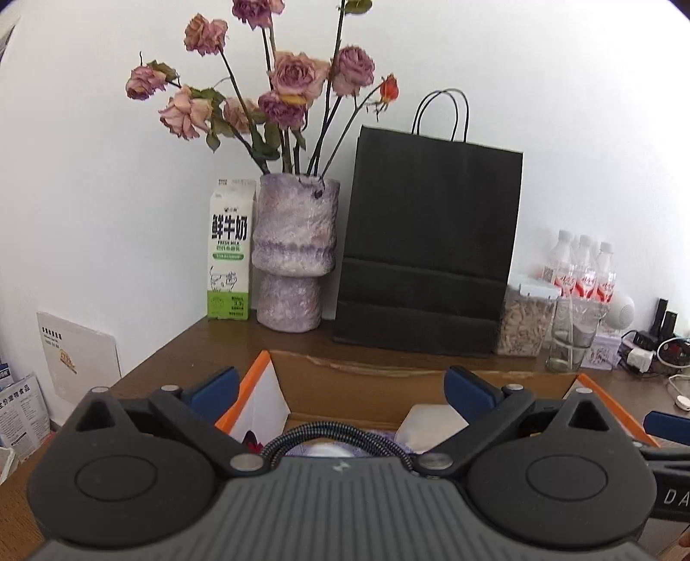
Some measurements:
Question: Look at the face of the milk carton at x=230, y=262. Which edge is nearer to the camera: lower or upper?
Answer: the upper edge

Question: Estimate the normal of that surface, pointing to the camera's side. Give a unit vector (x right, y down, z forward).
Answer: [0.17, 0.22, -0.96]

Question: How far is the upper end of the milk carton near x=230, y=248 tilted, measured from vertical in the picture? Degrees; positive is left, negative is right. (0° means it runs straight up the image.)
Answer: -1

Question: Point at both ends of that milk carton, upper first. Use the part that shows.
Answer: x=233, y=178 and x=230, y=319

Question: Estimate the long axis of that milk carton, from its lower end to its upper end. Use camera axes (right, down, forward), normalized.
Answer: [0.08, -0.98, -0.20]

